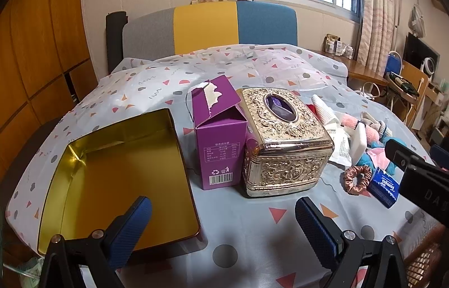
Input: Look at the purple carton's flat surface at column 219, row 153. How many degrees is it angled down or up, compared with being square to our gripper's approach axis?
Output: Down by 25°
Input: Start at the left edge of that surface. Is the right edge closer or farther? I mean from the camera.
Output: Farther
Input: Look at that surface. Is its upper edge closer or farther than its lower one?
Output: Closer
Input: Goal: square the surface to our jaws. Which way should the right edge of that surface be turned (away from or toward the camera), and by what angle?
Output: Turn it toward the camera by 13°
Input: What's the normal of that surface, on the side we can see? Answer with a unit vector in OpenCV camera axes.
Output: (0.24, 0.63, -0.74)
